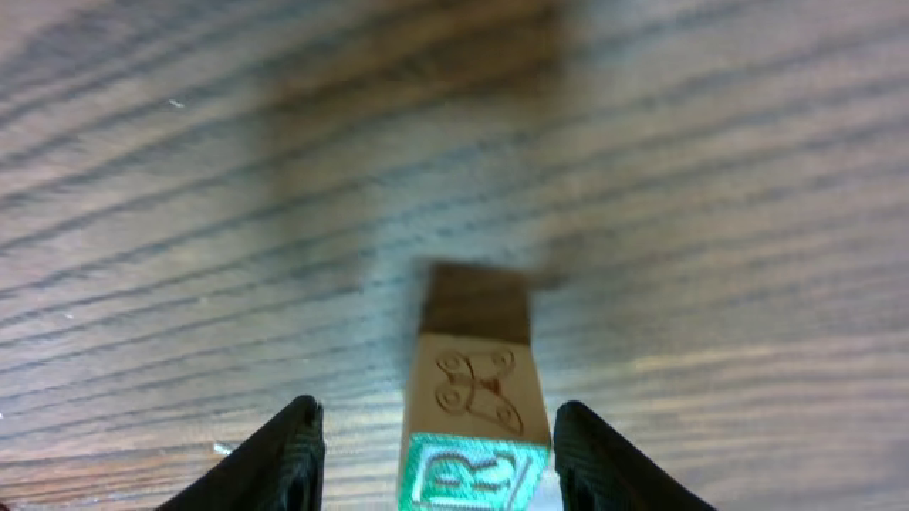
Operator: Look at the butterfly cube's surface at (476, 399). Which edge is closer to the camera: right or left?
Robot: left
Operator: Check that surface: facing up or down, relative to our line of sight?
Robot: up
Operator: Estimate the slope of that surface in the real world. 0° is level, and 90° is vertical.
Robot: 89°
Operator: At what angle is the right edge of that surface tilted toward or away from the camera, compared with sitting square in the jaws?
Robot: away by 8°
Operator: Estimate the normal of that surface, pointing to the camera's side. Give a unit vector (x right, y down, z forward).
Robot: [0.14, -0.83, -0.54]
